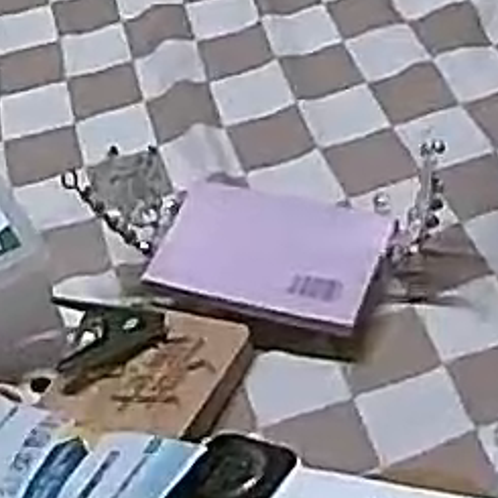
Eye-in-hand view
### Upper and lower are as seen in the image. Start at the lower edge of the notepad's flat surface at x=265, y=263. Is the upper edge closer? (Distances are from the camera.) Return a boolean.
false

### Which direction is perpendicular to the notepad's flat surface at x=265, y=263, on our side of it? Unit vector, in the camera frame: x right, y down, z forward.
(-0.10, -0.66, -0.74)

